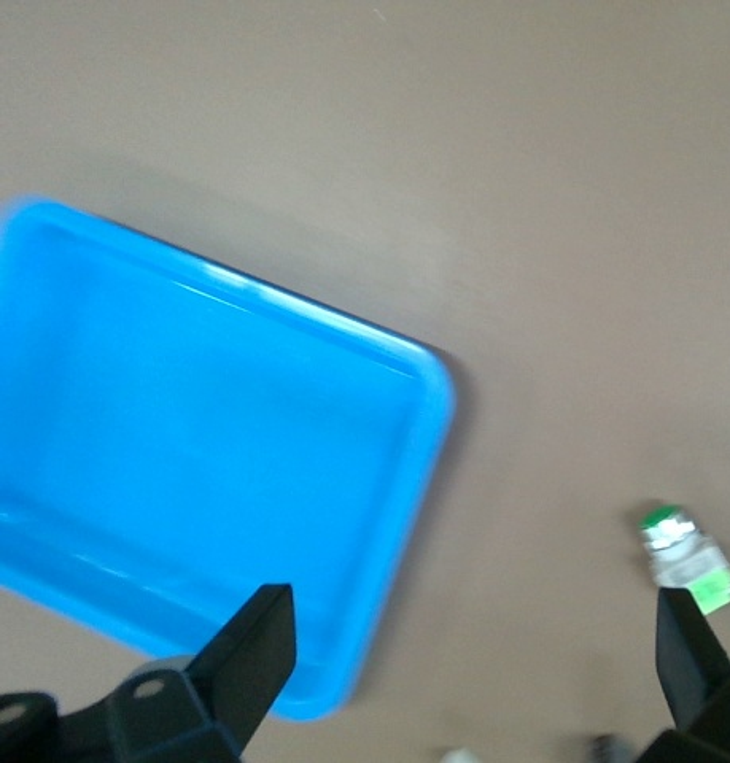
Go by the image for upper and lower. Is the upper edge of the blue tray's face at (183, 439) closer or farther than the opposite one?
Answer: closer
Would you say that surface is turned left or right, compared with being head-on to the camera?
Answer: left
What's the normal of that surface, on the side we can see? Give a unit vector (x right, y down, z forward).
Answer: x=-0.36, y=0.07, z=-0.93
